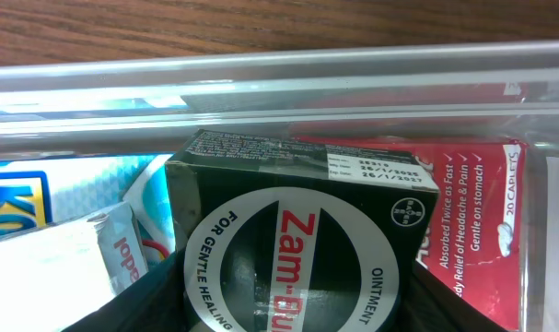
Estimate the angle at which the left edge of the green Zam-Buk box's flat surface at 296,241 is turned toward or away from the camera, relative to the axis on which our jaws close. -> away from the camera by 2°
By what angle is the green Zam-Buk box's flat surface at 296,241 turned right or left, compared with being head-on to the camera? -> left by 2°
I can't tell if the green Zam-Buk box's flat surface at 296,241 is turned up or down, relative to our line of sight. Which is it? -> down
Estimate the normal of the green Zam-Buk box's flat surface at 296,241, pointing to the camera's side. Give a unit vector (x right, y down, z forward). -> [-0.09, 0.27, -0.96]
